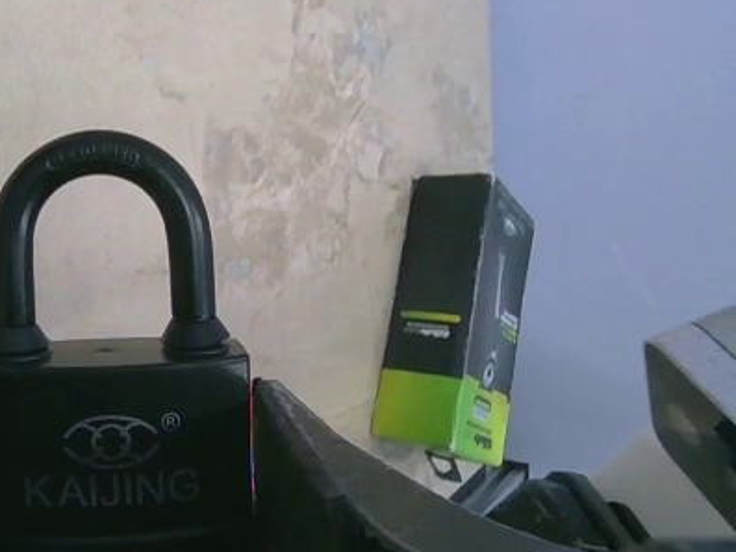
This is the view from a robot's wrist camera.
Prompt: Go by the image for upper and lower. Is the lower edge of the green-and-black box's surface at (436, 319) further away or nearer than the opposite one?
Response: Nearer

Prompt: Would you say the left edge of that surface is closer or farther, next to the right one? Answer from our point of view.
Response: Farther

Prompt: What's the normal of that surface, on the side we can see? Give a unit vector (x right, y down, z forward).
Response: [-0.39, -0.29, -0.87]

